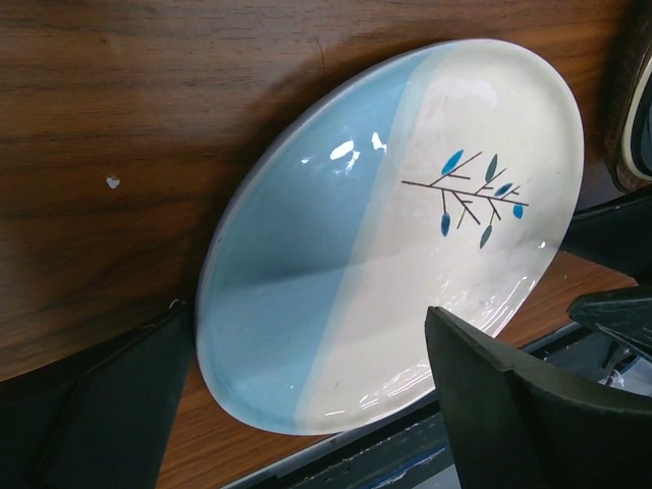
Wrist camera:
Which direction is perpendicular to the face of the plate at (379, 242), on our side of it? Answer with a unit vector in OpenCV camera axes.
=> [0.45, 0.50, -0.74]
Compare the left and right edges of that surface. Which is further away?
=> right
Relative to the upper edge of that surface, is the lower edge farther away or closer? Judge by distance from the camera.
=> farther away
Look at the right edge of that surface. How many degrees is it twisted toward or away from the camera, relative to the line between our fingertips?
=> away by 27 degrees
